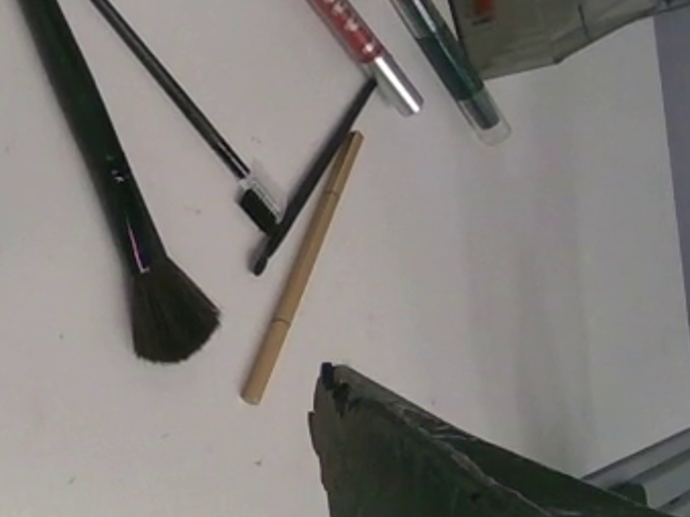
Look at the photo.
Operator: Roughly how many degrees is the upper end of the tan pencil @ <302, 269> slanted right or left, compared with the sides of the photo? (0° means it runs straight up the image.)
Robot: 21 degrees right
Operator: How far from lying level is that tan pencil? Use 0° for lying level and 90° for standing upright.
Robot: 0 degrees
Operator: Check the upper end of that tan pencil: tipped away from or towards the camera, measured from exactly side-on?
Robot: away from the camera
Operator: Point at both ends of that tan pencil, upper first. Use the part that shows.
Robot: <355, 132> and <249, 403>
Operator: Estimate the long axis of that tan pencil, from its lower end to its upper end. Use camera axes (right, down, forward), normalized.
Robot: [0.28, -0.81, 0.51]
